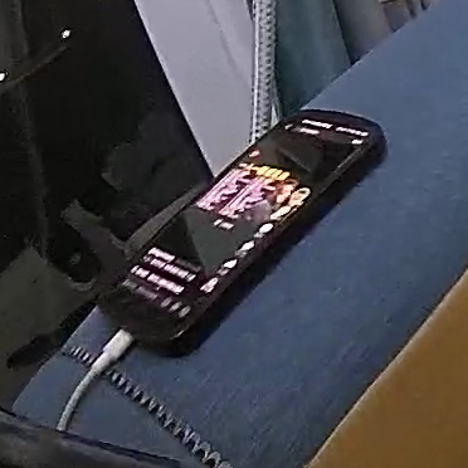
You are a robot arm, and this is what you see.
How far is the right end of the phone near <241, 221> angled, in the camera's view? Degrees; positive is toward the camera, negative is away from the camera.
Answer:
-25
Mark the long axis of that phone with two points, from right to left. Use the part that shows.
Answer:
<365, 108> and <126, 341>
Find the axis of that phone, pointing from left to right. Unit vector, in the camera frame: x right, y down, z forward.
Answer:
(0.69, -0.61, 0.39)
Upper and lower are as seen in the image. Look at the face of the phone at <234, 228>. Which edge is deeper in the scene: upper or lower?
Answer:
The upper edge.
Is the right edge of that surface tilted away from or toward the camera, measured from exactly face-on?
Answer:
Toward the camera.
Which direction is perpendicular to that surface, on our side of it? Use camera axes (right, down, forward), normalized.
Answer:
(-0.38, -0.76, -0.52)
